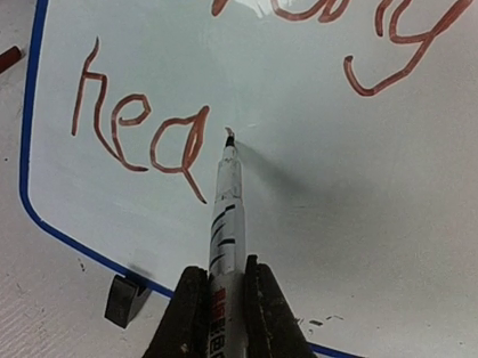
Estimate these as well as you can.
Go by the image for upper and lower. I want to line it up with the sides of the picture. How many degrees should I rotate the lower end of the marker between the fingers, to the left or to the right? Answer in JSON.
{"turn": "right", "degrees": 1}
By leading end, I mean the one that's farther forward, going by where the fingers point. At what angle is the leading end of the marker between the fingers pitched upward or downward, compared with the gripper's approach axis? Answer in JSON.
{"direction": "down", "degrees": 2}
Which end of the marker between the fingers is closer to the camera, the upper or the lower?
lower
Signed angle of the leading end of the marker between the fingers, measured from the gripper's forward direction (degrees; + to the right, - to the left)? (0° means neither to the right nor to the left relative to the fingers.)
1
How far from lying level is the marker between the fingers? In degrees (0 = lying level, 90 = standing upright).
27°
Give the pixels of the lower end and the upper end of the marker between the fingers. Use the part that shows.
(225,357) and (230,128)
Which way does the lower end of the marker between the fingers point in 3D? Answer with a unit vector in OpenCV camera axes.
[0.01, 0.61, -0.79]
